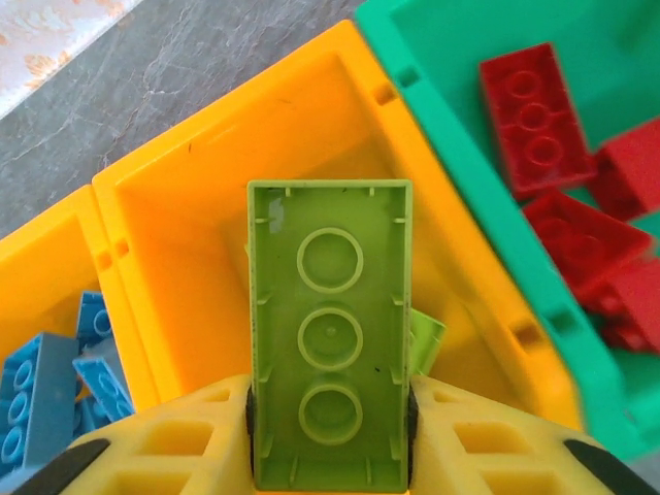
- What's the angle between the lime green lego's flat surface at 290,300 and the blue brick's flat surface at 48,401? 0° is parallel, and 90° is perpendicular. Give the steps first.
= Normal (right, down, forward): [-0.03, 0.03, -1.00]
Other normal: [0.75, -0.54, -0.40]
Result: 69°
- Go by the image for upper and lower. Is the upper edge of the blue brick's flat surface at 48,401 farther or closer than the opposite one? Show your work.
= Normal (right, down, forward): [0.75, -0.54, -0.40]
Result: farther
